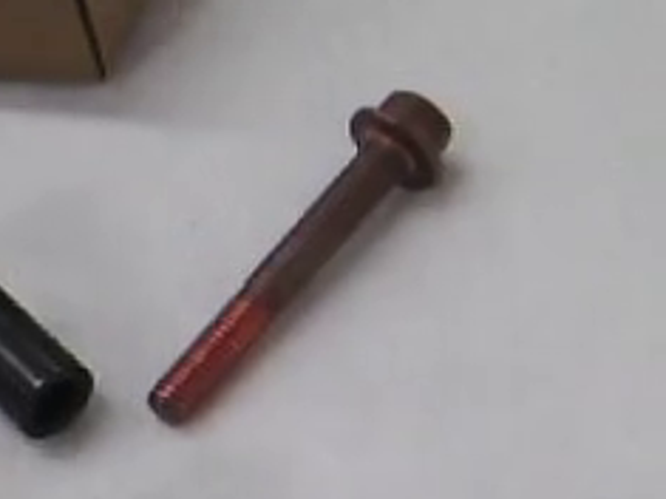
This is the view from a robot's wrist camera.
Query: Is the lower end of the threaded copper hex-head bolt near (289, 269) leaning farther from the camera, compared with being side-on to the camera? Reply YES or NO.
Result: NO
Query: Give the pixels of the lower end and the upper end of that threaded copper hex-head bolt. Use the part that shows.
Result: (159, 417) and (434, 104)
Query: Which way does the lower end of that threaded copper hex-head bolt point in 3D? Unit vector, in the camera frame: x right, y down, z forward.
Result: (-0.59, 0.72, -0.37)
